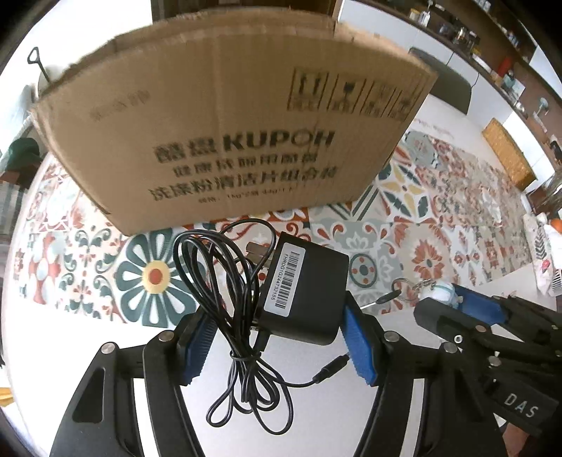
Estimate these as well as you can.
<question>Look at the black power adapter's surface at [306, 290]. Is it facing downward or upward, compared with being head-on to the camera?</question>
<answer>up</answer>
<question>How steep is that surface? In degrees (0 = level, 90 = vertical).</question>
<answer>6°</answer>
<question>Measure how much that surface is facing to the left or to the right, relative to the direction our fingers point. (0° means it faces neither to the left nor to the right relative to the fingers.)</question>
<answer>right by 14°</answer>
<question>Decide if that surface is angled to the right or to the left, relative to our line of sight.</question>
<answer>right</answer>
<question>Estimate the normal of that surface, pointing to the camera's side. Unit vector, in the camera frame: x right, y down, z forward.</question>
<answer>[0.21, -0.48, -0.85]</answer>
